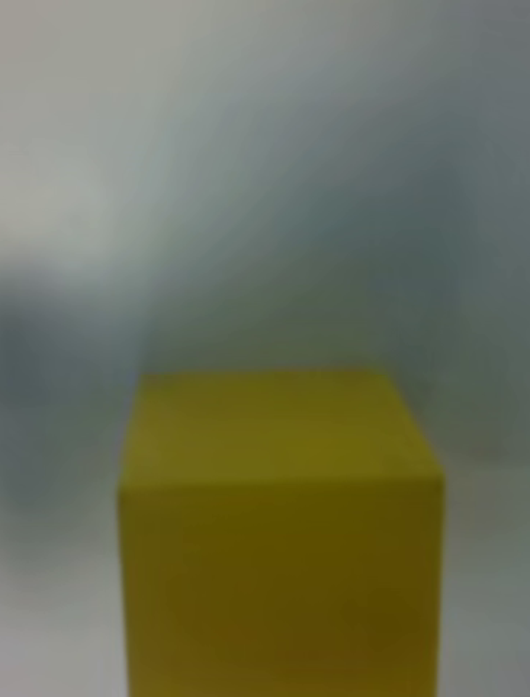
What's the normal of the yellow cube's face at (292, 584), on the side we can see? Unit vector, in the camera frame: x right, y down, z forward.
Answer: x=0.10, y=0.24, z=-0.96
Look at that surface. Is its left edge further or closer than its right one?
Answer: Closer
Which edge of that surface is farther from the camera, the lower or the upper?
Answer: Lower
